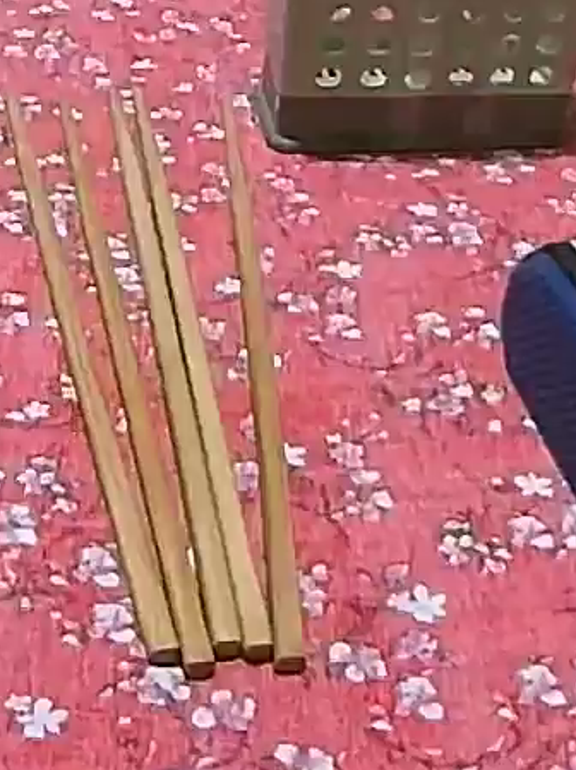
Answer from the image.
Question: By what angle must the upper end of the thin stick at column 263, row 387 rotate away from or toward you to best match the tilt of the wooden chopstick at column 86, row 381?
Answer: Turn it 5° toward me.

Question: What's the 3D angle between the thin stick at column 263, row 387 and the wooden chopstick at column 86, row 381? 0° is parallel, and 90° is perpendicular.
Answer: 14°.

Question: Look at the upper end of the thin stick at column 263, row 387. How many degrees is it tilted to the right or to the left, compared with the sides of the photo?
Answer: 6° left.

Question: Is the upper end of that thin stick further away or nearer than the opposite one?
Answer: Further away.

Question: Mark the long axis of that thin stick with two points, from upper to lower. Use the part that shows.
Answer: column 227, row 98 and column 290, row 673

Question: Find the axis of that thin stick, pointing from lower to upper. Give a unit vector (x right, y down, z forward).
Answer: x=-0.11, y=-0.70, z=0.70

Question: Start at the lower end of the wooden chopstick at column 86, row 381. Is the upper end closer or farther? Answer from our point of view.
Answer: Farther.

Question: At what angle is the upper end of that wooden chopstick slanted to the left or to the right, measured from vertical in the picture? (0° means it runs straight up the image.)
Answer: 16° left.

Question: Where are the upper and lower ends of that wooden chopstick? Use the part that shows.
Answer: column 7, row 93 and column 168, row 665

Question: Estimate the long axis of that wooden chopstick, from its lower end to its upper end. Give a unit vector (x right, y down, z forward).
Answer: x=-0.34, y=-0.69, z=0.64

